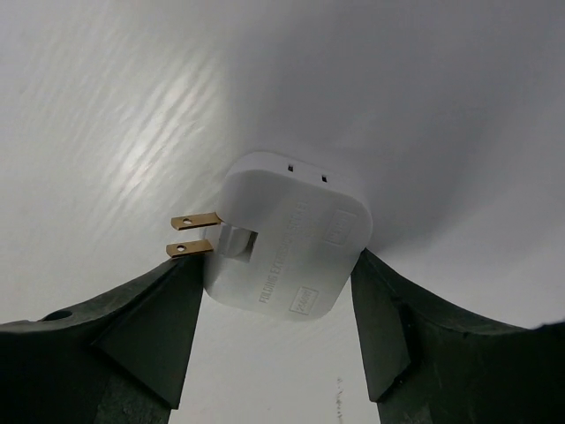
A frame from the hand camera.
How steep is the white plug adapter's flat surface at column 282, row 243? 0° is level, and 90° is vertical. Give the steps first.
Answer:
Normal (right, down, forward): (0.00, 0.46, -0.89)
Up: (-0.08, 0.51, -0.86)
Result: 6 deg
